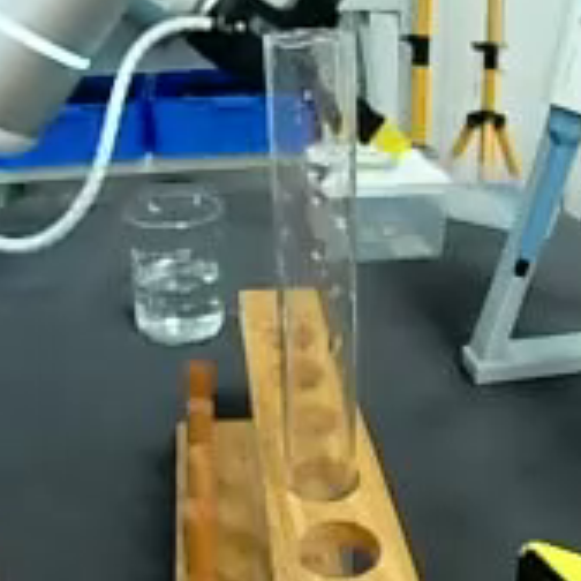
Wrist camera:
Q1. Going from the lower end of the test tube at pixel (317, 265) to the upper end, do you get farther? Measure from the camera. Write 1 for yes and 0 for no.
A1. 0

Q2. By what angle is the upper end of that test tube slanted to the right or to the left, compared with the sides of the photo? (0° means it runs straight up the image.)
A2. Left by 1°.

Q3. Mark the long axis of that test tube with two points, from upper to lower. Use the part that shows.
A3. (311, 31) and (320, 499)

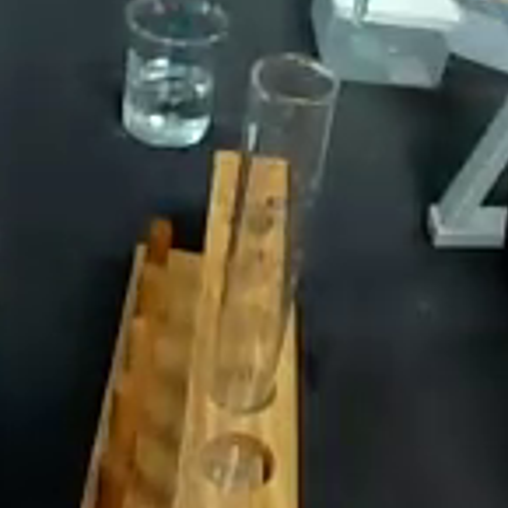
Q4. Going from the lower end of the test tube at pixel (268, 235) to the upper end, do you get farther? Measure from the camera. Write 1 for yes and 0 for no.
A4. 0

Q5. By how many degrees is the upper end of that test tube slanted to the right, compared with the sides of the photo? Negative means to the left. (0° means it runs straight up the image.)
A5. 9

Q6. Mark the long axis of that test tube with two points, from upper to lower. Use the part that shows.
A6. (295, 56) and (238, 413)

